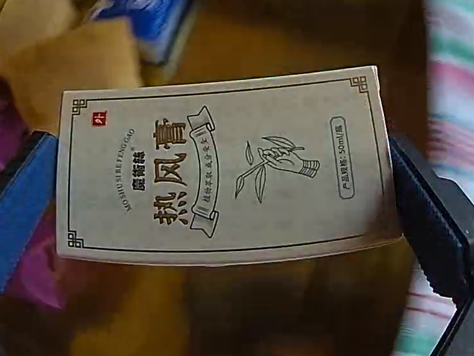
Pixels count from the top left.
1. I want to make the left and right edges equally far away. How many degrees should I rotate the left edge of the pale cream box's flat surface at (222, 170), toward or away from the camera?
turn it toward the camera by 5°
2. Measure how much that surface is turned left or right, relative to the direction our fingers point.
left by 8°
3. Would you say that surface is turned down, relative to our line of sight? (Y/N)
N
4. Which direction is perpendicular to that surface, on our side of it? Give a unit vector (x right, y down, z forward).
(-0.05, -0.12, -0.99)
